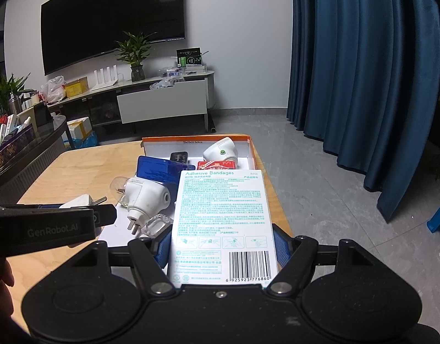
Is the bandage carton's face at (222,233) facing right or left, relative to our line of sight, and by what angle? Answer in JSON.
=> {"direction": "none", "degrees": 0}
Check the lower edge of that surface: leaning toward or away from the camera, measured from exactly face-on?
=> toward
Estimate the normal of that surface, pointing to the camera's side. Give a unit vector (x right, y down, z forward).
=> x=-0.01, y=-0.70, z=-0.72
